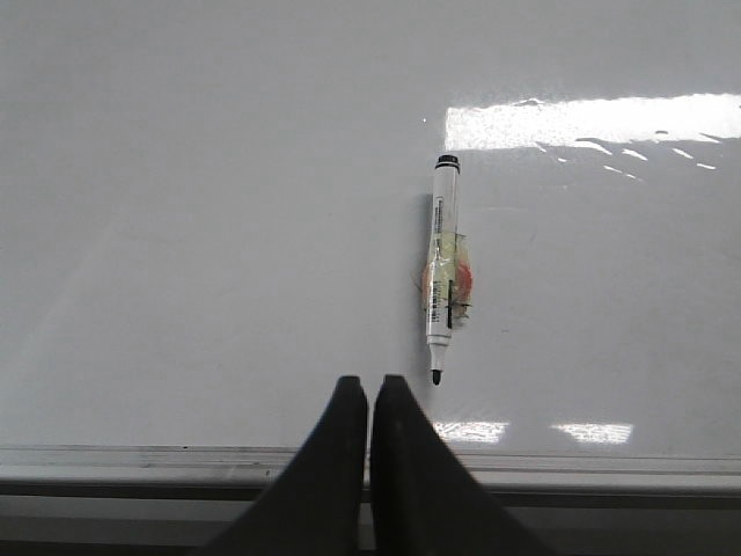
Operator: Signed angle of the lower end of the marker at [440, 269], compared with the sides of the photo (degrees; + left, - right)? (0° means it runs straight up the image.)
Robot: 3
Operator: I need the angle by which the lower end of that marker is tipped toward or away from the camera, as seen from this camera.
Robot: Toward the camera by 27°
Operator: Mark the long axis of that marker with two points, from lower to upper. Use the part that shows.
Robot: [434, 383] and [447, 155]
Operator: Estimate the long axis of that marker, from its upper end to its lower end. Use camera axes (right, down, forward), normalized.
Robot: x=-0.11, y=0.90, z=-0.42
